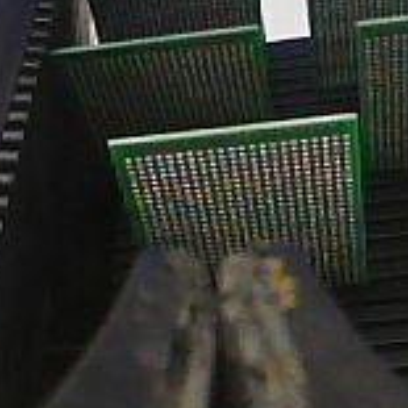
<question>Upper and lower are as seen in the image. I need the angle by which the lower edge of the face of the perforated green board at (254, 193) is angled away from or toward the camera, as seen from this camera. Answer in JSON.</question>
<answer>{"direction": "away", "degrees": 52}</answer>
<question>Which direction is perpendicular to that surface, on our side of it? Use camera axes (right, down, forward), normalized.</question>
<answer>[0.06, 0.79, -0.61]</answer>
